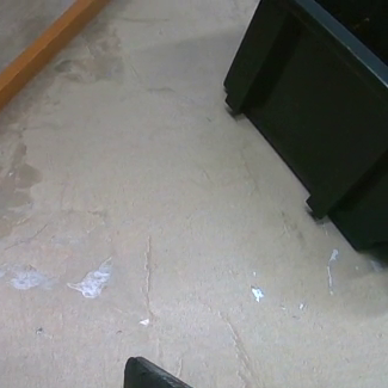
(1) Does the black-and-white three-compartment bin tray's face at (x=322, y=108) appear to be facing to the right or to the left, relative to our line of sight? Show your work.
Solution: Normal (right, down, forward): [-0.86, 0.29, -0.41]
Result: Left
